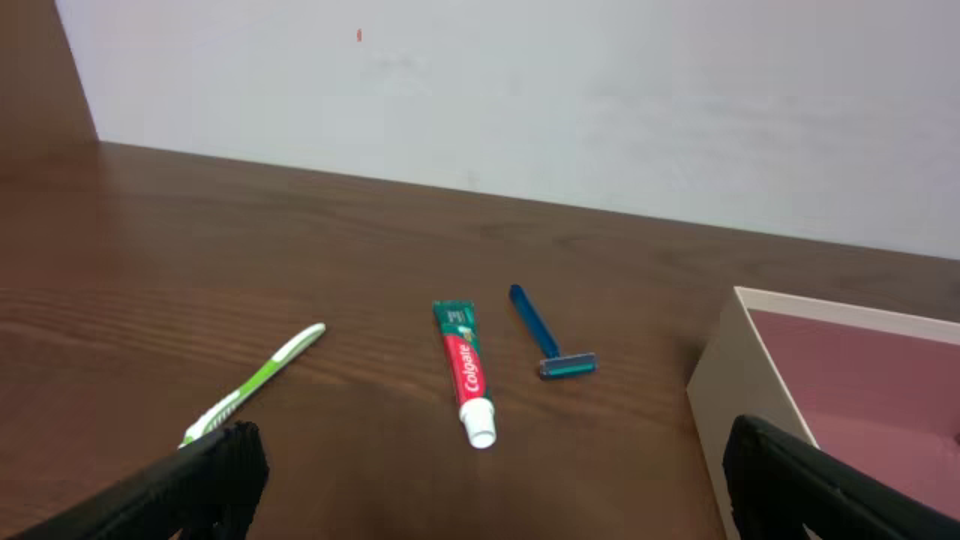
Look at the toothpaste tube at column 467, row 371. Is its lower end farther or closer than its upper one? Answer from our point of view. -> Closer.
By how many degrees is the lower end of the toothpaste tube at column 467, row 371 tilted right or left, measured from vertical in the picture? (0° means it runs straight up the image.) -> 12 deg right.
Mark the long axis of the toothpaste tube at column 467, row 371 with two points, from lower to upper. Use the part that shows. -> column 483, row 448 and column 452, row 298
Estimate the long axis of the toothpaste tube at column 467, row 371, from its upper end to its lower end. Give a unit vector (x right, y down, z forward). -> (0.17, 0.53, -0.83)
